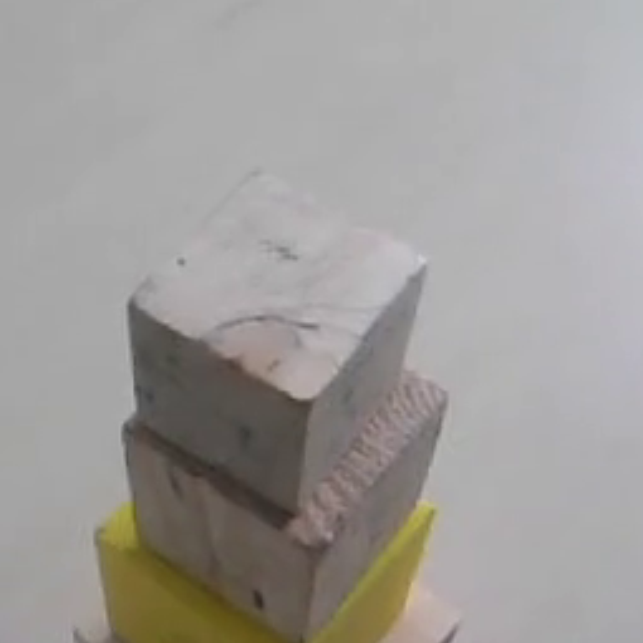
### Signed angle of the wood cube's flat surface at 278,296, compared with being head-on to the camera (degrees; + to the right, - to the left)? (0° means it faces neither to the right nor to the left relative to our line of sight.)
3

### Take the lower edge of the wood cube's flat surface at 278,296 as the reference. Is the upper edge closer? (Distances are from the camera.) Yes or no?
No

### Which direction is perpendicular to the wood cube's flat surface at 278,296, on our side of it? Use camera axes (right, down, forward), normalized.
[0.07, -0.62, -0.78]

